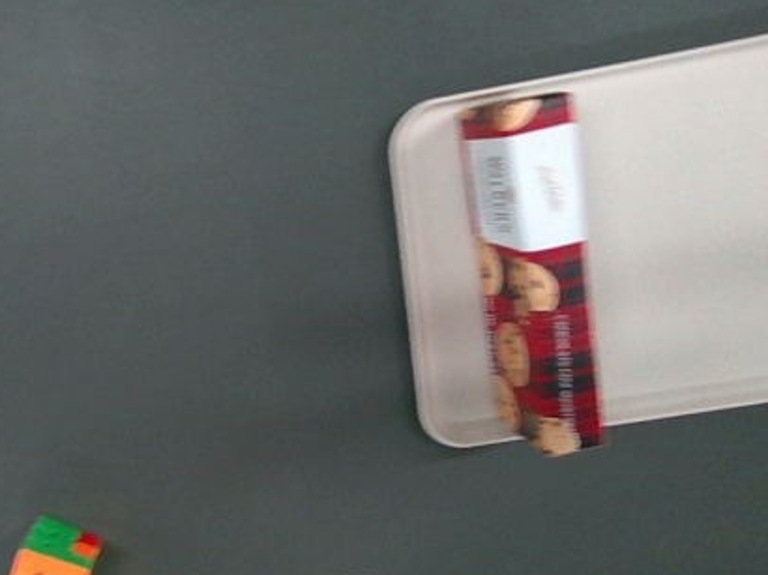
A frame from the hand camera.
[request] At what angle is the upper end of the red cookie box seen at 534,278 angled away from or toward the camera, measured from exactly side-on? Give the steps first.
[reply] Ends: upper 516,98; lower 551,454
Axis, lower to upper (right, down, forward): x=-0.16, y=-0.94, z=-0.31
Result: 20 degrees toward
